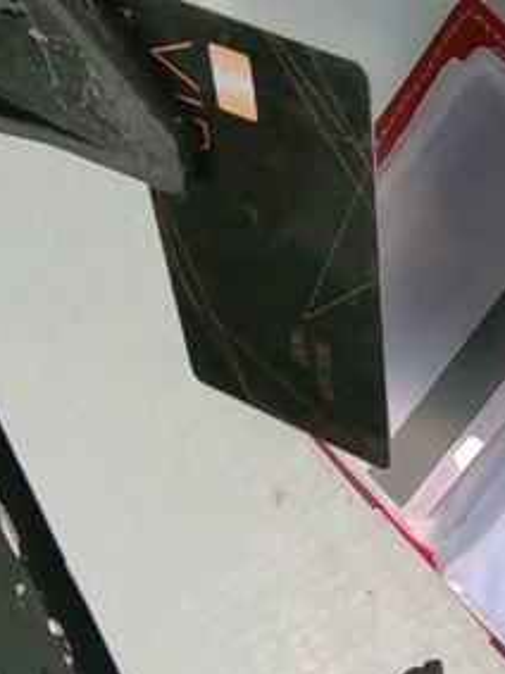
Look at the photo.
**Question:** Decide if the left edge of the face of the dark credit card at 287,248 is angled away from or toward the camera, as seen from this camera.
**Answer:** Away

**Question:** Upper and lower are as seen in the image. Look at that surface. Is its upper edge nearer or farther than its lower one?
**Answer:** Nearer

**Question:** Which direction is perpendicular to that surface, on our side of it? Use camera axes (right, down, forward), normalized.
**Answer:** x=-0.64, y=0.48, z=-0.60

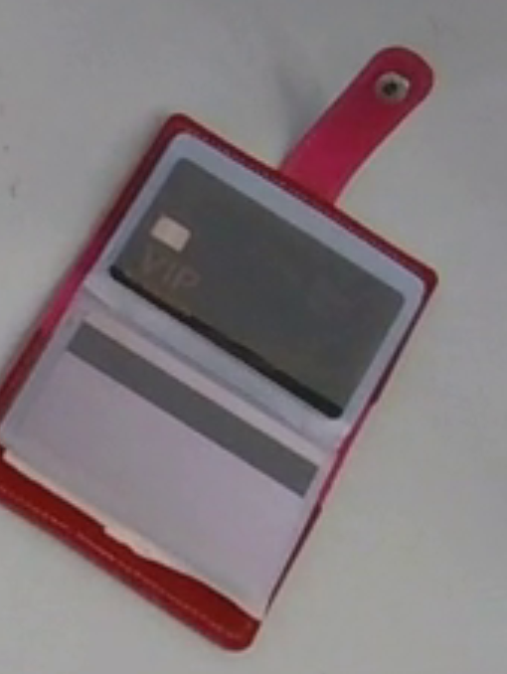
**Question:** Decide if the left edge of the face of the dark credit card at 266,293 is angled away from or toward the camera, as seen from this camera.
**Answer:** Toward

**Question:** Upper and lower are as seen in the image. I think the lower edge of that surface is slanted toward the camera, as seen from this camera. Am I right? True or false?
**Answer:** True

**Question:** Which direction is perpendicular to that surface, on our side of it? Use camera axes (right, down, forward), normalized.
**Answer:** x=0.51, y=-0.41, z=-0.76

